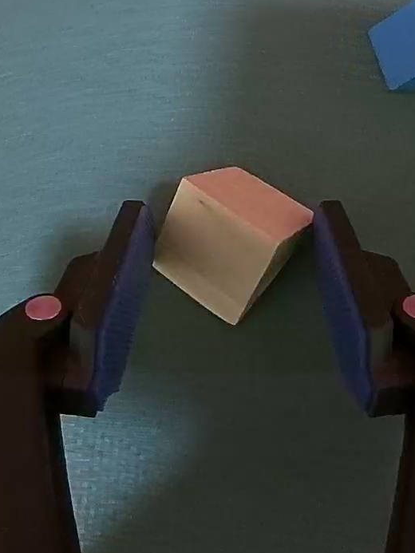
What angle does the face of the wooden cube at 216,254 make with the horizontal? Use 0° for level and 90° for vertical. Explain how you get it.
Normal (right, down, forward): [-0.47, 0.38, -0.80]
Up: [-0.01, -0.29, -0.96]
Result: 49 deg
